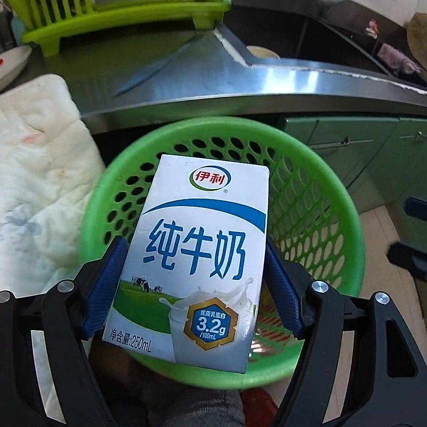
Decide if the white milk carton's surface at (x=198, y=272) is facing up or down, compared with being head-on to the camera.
up
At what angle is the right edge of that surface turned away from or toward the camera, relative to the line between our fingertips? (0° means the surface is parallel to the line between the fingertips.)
7 deg toward the camera
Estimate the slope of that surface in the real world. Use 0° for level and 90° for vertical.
7 deg
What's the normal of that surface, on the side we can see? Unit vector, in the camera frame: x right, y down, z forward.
(-0.02, -0.45, -0.89)
